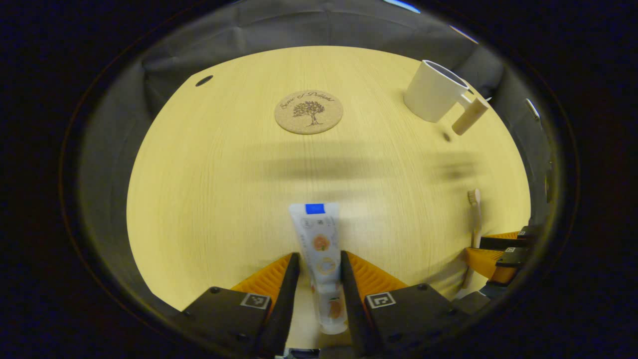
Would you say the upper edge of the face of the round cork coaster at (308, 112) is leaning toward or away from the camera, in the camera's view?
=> Away
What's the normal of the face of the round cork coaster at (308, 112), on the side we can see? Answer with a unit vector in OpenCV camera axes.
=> [-0.01, -0.32, -0.95]
